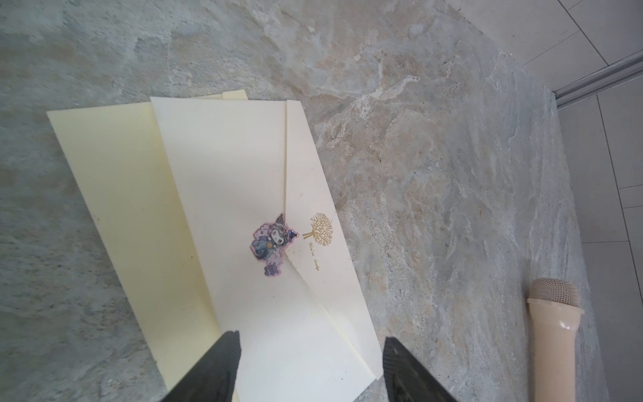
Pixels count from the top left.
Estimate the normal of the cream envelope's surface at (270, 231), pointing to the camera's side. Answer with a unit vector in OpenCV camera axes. (0.49, -0.23, -0.84)
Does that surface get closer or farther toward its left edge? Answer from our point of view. closer
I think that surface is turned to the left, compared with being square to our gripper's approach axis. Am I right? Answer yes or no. no
